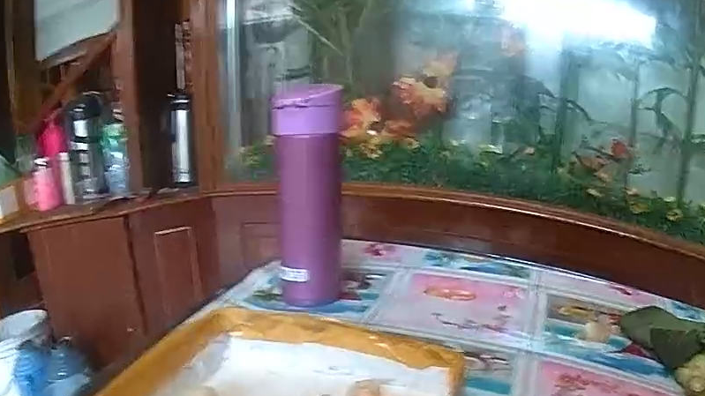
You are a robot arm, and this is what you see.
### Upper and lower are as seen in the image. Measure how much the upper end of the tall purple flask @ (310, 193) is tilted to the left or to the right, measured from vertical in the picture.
to the left by 1°

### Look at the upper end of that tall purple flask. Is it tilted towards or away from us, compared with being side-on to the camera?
towards us

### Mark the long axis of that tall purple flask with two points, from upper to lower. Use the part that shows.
(309, 81) and (313, 306)

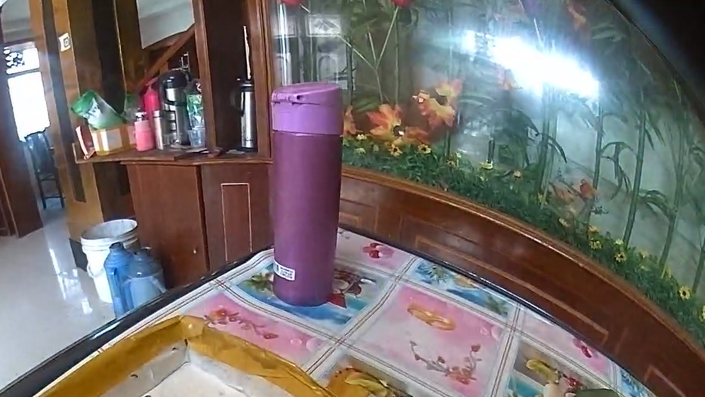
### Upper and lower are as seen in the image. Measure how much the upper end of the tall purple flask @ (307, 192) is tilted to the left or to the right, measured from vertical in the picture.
to the right by 1°

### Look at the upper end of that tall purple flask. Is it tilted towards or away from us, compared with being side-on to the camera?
towards us

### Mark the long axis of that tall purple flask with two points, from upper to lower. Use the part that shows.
(306, 80) and (302, 306)

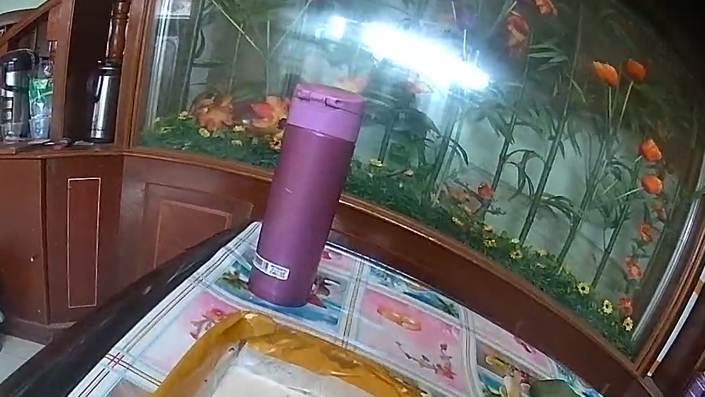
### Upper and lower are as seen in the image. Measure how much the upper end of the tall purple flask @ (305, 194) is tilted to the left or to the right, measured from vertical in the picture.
to the right by 18°

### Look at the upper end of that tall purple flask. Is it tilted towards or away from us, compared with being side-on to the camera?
towards us

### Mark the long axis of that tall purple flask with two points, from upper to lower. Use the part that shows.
(339, 88) and (270, 303)

